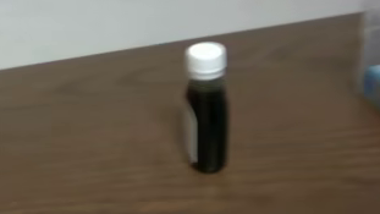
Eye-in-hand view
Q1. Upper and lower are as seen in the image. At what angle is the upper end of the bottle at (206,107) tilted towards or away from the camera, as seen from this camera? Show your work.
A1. Ends: upper (204,42); lower (208,173)
Axis, lower to upper (right, down, forward): (-0.05, -0.90, -0.44)
Result: 27° towards

